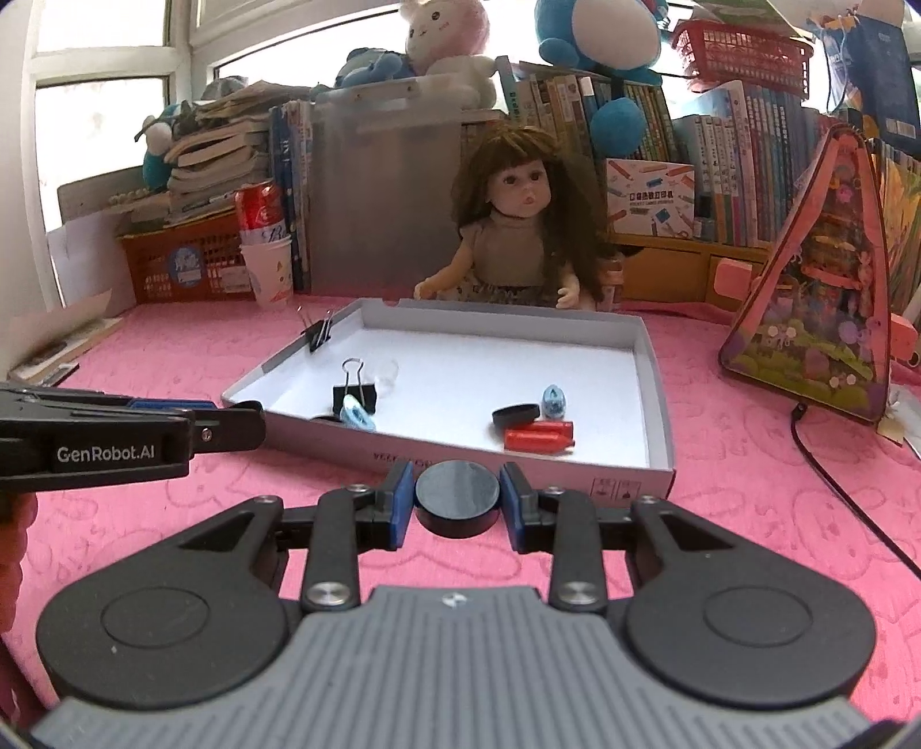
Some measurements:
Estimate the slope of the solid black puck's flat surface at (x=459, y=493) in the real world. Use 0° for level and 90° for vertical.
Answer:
2 degrees
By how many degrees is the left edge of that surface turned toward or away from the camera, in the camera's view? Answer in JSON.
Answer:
{"direction": "away", "degrees": 2}
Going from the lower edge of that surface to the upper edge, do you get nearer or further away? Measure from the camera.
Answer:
further away
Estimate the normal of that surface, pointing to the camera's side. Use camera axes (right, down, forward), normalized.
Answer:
[-0.02, -0.86, -0.51]
